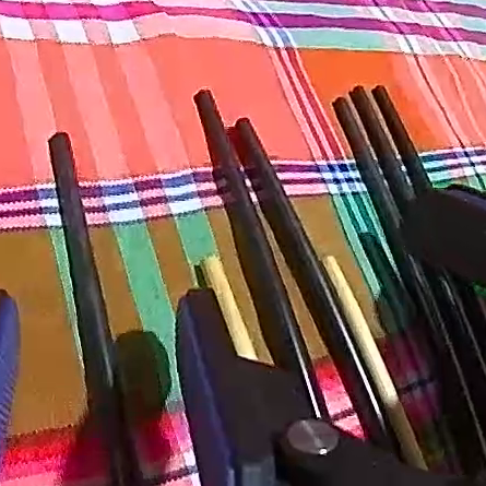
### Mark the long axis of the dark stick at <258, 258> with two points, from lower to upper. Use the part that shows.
<312, 425> and <199, 92>

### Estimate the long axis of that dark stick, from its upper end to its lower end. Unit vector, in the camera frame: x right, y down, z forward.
(0.31, 0.90, -0.31)

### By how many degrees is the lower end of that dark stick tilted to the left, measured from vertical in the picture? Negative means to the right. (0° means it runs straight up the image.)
-19

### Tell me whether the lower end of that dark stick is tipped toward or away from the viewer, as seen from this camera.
toward

